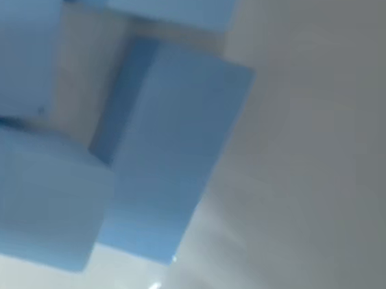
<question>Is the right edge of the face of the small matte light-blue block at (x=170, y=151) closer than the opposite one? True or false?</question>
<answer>false</answer>
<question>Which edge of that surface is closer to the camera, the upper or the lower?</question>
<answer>upper</answer>
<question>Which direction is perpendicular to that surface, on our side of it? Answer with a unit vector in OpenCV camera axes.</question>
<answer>[0.51, 0.31, -0.80]</answer>
